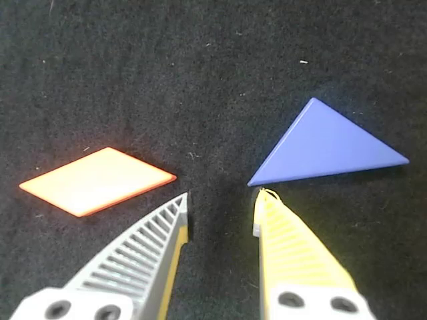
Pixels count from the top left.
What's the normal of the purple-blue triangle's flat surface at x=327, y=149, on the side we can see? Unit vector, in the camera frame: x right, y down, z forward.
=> (-0.11, -0.07, -0.99)
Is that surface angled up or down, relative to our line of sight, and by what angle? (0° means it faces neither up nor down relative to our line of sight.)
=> 6° up
